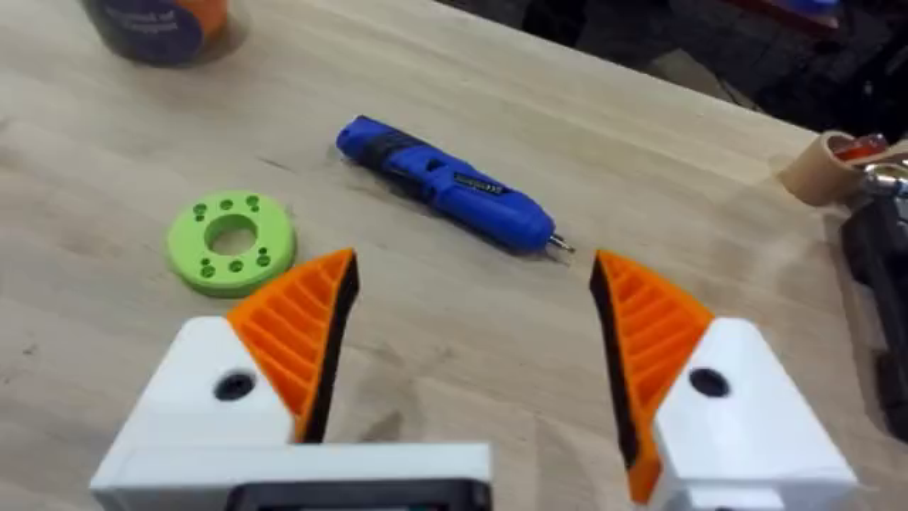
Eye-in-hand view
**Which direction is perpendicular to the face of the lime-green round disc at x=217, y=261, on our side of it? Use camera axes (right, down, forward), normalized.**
[0.18, -0.41, -0.89]

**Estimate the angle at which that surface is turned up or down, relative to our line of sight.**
up by 24°

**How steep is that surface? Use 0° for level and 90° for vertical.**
11°

